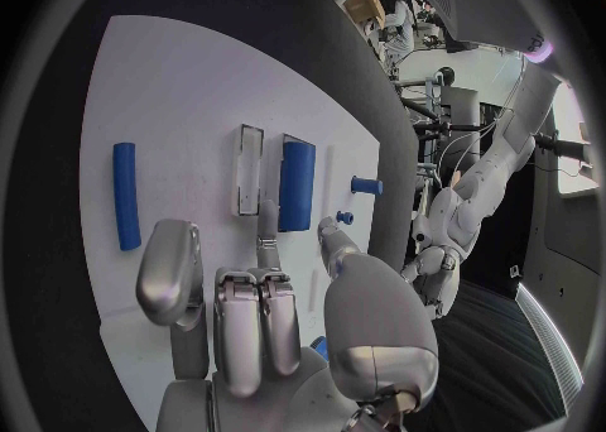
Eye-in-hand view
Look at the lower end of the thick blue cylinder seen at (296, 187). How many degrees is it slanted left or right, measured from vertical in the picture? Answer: 4° left
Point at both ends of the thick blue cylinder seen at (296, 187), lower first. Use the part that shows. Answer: (293, 231) and (300, 142)
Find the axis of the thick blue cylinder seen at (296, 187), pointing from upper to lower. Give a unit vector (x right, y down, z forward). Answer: [-0.09, 0.99, 0.14]
